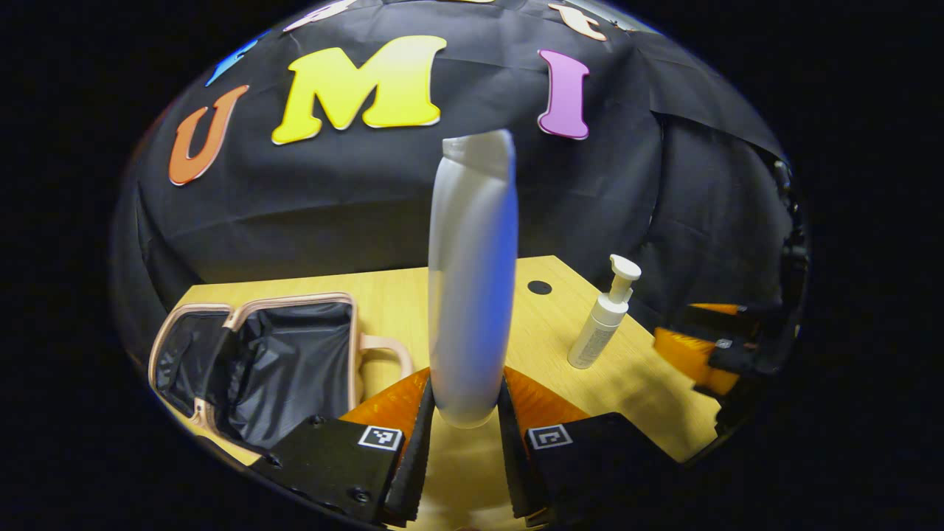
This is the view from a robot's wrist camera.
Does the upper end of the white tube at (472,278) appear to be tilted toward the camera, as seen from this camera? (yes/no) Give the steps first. Ends: upper (480,128); lower (464,427)
Axis, lower to upper (right, down, forward): [0.04, -0.96, -0.26]
Result: Yes.
